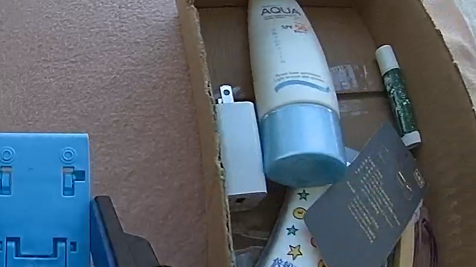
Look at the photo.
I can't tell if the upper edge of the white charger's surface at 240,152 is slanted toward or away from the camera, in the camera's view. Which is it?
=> away from the camera
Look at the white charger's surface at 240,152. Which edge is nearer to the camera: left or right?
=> the left edge
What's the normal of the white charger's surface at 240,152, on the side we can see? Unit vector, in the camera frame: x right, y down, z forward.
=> x=0.17, y=-0.42, z=-0.89
